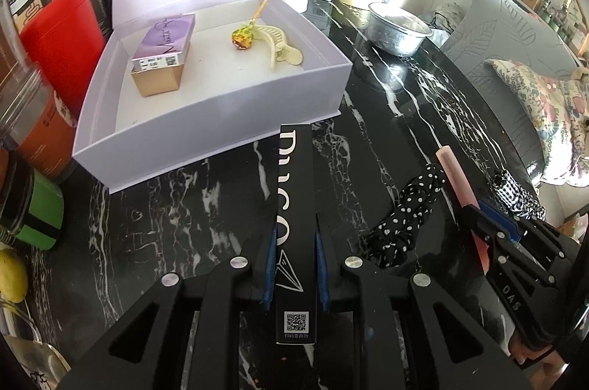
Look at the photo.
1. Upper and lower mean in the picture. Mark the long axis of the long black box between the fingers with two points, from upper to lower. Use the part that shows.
x=296, y=124 and x=295, y=344
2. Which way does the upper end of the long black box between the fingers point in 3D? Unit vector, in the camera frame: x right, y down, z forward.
(0.01, -0.94, 0.34)
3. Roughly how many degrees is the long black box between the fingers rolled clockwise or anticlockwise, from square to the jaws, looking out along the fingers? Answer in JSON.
{"direction": "clockwise", "degrees": 1}
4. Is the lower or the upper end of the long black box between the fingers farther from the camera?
Upper
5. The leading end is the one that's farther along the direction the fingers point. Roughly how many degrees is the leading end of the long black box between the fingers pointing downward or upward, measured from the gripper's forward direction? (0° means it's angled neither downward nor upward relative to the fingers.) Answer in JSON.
{"direction": "up", "degrees": 46}
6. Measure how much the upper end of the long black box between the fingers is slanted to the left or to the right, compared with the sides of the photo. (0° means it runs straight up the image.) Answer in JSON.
{"direction": "none", "degrees": 0}
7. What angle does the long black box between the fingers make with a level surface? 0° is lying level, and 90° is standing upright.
1°
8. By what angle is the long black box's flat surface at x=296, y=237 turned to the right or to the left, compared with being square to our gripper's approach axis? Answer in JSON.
{"direction": "left", "degrees": 1}
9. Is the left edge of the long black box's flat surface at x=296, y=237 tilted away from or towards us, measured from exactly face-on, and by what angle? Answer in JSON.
{"direction": "towards", "degrees": 1}
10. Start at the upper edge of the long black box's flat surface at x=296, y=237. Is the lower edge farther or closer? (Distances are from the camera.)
Closer
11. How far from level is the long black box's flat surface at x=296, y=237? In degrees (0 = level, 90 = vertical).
5°
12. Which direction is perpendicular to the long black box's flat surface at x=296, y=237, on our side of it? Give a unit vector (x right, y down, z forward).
(0.00, -0.34, -0.94)
